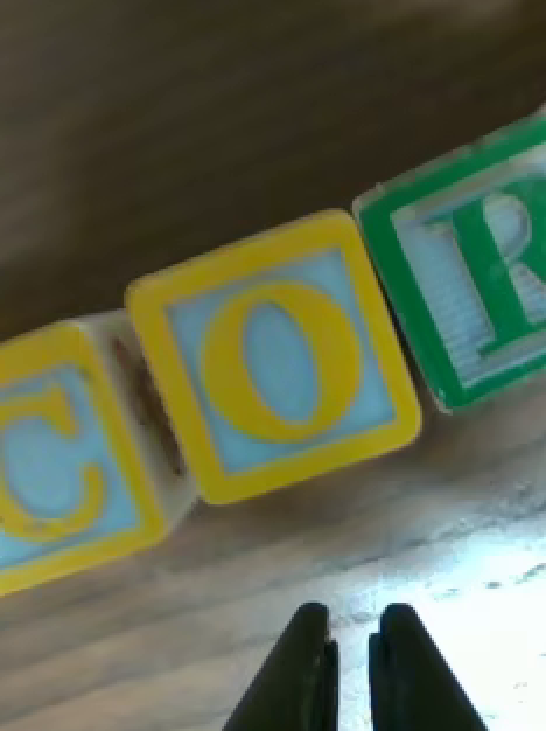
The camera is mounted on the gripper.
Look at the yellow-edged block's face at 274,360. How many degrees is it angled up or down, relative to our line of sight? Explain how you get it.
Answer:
Normal (right, down, forward): x=-0.14, y=0.14, z=-0.98
Result: down by 8 degrees
